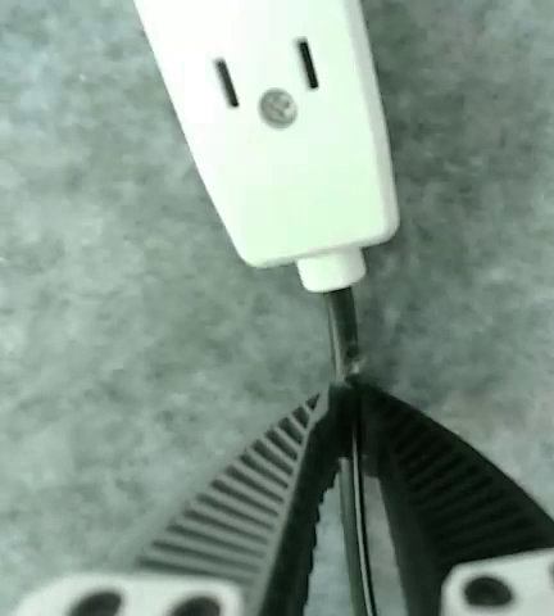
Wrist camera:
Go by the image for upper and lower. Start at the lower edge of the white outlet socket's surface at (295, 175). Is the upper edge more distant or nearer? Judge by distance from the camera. Nearer.
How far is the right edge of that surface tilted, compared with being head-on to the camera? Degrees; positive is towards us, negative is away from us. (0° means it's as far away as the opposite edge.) 10
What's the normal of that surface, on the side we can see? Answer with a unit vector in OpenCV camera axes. x=-0.19, y=0.52, z=-0.83
